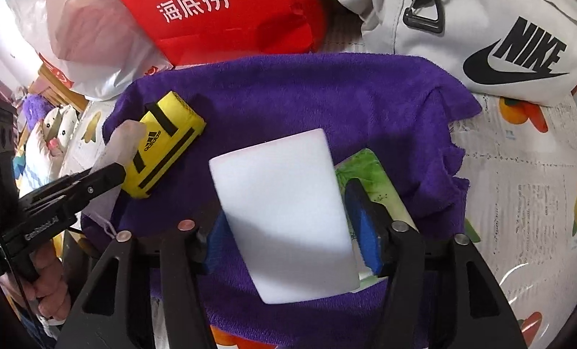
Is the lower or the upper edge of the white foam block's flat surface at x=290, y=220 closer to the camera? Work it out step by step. Normal (right, down, forward): x=-0.10, y=0.14, z=-0.99
Result: the upper edge
